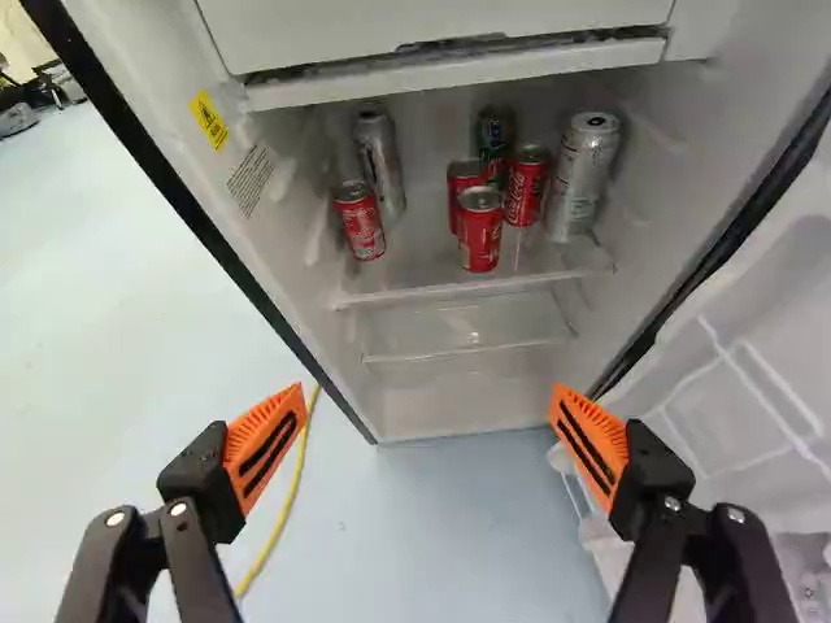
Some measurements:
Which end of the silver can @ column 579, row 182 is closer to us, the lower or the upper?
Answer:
Upper
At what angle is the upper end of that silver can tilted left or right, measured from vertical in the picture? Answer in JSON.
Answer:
{"direction": "right", "degrees": 18}
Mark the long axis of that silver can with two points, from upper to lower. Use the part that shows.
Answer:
column 602, row 112 and column 559, row 242
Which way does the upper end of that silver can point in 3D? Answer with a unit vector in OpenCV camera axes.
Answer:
[-0.10, -0.64, -0.77]
